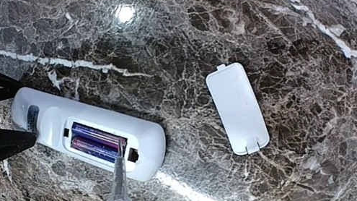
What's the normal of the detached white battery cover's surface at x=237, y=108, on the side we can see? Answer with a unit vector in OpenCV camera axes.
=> [-0.20, 0.08, -0.98]
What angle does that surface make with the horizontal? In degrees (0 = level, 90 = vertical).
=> 3 deg
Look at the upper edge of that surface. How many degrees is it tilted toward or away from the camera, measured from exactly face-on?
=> 6 deg toward the camera
